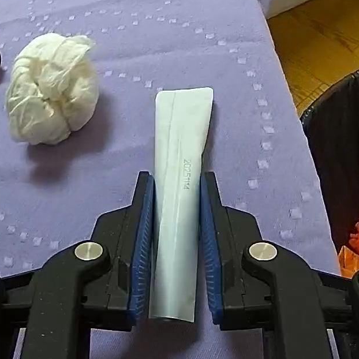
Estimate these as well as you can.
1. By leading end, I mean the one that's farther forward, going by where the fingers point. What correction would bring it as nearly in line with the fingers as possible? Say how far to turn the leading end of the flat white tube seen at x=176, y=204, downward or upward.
turn it 37° down
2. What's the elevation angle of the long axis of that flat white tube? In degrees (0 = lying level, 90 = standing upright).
2°
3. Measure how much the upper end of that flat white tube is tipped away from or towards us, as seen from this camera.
23° away
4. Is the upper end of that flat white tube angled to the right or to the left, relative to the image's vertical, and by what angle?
1° right
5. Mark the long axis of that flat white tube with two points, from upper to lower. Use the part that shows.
x=179, y=85 and x=173, y=322
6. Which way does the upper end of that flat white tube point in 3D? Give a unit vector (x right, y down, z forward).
[0.02, -0.91, 0.42]
